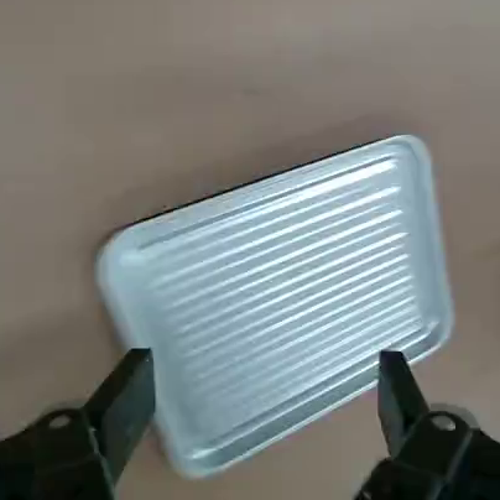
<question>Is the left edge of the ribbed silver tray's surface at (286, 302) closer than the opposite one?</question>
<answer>yes</answer>
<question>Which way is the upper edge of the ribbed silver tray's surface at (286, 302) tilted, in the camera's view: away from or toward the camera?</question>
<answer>toward</answer>
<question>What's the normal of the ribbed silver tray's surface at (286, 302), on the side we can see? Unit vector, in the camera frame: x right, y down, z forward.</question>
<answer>[0.36, 0.25, -0.90]</answer>
